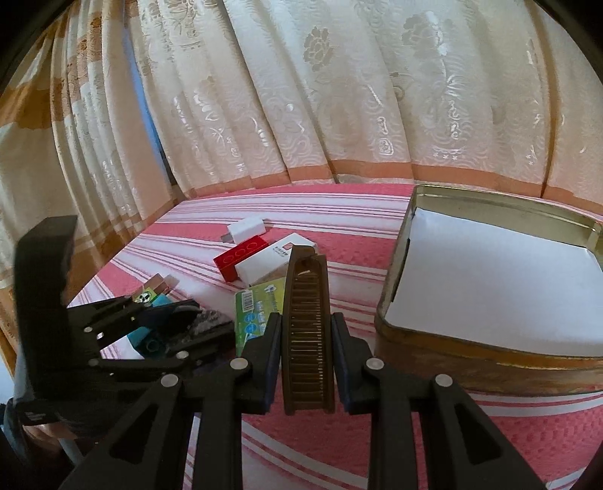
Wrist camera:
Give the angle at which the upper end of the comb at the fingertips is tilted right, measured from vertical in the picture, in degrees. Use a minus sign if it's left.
0

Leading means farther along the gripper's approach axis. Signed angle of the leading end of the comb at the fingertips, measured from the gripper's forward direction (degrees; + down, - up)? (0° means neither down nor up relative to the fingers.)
-34

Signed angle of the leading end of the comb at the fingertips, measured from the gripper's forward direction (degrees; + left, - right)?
0

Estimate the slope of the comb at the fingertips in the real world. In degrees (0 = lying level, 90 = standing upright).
12°

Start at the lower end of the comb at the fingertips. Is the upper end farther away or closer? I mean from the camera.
farther away

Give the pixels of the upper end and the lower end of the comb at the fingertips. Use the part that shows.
(x=305, y=245) and (x=306, y=414)

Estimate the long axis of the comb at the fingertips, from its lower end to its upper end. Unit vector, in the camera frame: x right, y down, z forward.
[0.01, -0.72, 0.70]

